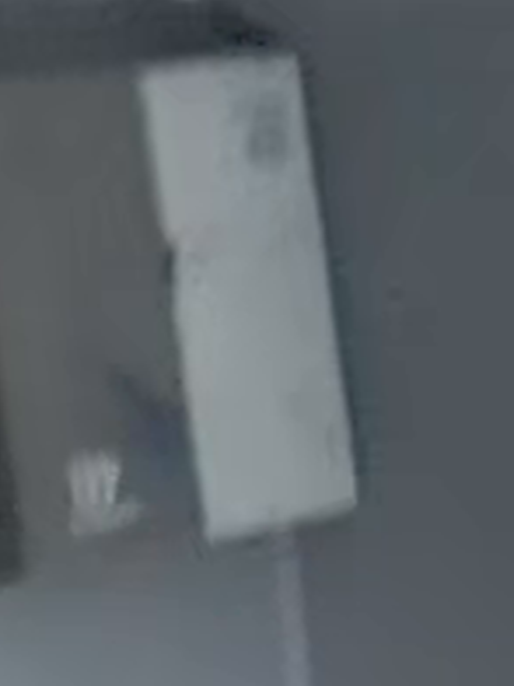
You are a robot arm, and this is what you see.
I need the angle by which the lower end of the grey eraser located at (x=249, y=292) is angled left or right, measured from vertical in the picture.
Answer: 10° right.
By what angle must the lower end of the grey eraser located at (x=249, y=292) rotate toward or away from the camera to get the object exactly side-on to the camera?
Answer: Turn it 1° toward the camera.
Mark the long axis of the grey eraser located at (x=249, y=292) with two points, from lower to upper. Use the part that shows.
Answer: (x=289, y=534) and (x=208, y=47)
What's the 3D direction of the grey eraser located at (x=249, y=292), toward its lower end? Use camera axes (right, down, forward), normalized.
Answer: (0.19, 0.98, 0.04)
